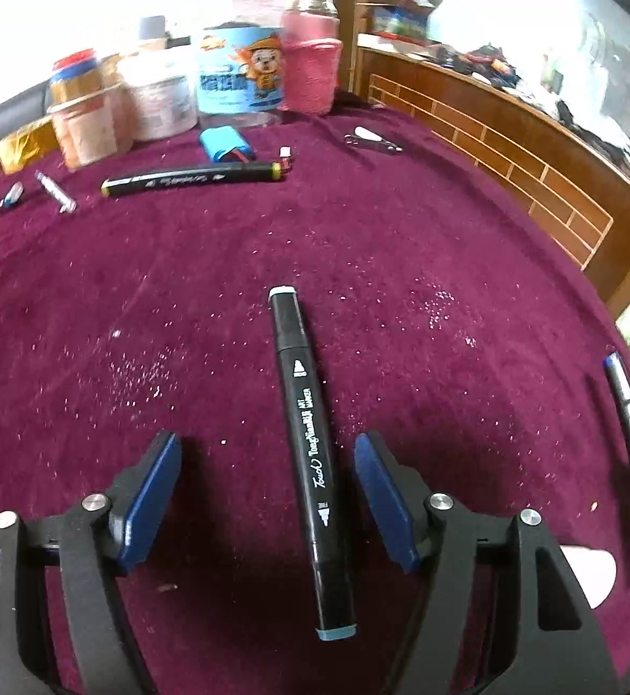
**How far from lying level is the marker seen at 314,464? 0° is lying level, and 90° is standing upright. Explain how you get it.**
Ends: upper 282,286; lower 339,639
Axis, lower to upper (right, down, forward): (-0.19, -0.83, 0.52)
Up: (0.12, -0.55, -0.82)
Result: 1 deg

